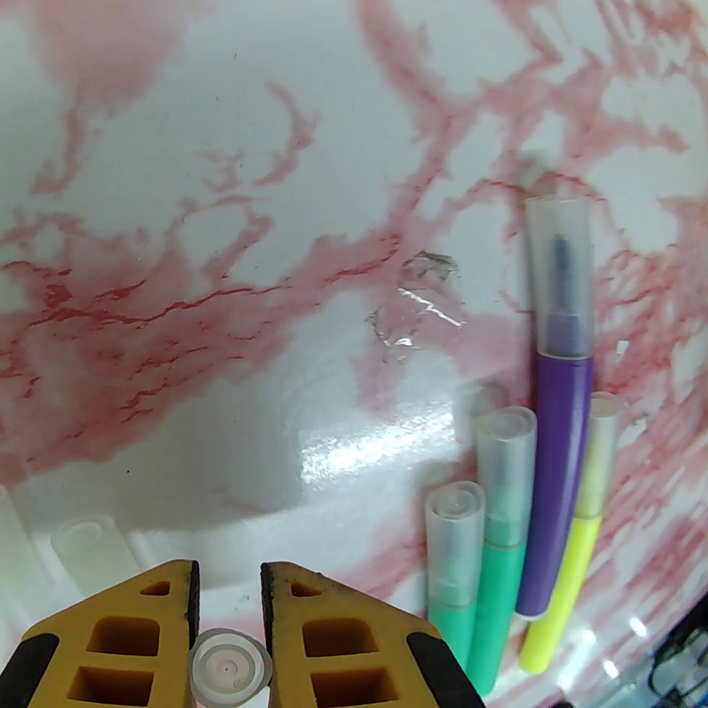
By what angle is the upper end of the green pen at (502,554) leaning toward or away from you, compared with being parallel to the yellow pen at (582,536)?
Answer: 0 deg
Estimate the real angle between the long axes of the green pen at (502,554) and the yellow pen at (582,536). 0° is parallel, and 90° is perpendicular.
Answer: 3 deg
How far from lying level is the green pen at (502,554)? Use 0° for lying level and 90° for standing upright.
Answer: 3 deg
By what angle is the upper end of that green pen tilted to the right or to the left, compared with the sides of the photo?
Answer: 6 deg to the right
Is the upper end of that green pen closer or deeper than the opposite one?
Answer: closer
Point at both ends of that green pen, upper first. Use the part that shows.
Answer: (508,407) and (477,695)
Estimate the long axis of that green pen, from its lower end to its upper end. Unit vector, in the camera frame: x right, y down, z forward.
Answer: x=-0.18, y=-0.93, z=-0.33
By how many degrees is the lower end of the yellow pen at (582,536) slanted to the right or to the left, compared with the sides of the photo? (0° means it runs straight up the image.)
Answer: 15 deg to the left
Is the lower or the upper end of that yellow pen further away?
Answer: the lower end
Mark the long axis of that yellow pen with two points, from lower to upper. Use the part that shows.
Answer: (533,672) and (608,393)
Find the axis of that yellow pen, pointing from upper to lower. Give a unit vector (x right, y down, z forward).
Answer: x=0.14, y=0.93, z=0.35
